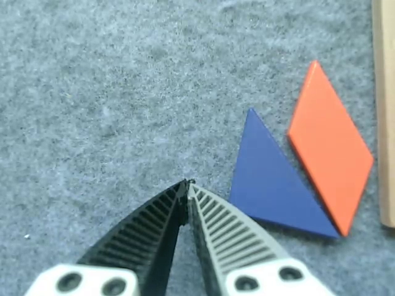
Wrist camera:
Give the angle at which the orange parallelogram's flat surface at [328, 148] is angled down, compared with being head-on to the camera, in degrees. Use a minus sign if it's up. -3
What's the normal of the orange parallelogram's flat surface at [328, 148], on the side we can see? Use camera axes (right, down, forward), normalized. [-0.15, -0.06, -0.99]
